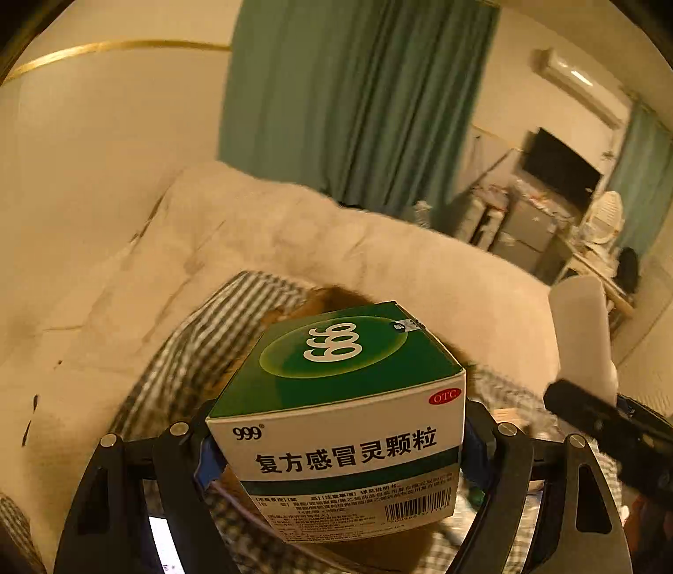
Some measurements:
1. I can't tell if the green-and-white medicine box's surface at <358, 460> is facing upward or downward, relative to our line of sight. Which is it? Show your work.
Normal (right, down, forward): x=0.02, y=0.15, z=-0.99
Result: down
